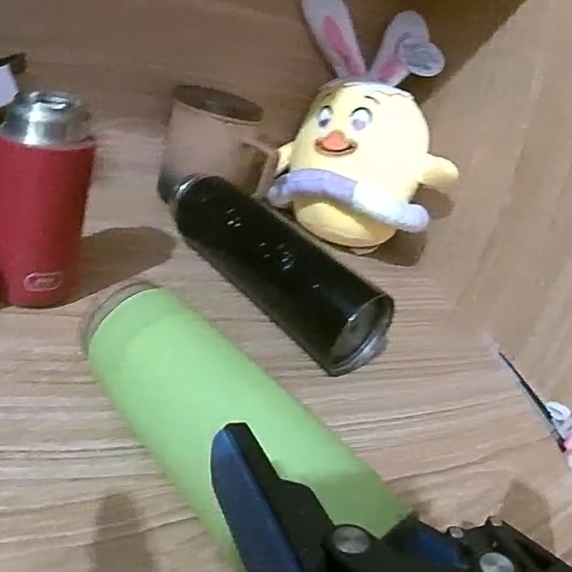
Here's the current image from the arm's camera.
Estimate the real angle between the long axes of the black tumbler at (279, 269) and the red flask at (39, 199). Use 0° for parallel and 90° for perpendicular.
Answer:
86°
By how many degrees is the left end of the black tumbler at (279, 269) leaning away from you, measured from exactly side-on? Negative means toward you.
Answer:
36
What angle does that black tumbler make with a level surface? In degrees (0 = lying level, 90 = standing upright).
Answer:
2°
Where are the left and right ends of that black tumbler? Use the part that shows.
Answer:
(178, 186) and (375, 356)
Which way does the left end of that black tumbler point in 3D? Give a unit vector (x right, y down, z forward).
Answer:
[-0.64, -0.55, 0.53]
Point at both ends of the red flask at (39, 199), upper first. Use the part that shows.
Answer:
(54, 92) and (26, 307)
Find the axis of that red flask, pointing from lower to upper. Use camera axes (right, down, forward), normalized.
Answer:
[0.32, -0.87, -0.38]
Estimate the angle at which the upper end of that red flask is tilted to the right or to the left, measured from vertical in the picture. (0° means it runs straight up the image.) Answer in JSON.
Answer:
{"direction": "right", "degrees": 7}
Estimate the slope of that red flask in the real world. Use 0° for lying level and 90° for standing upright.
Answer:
88°
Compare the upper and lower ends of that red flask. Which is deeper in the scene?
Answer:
The lower end
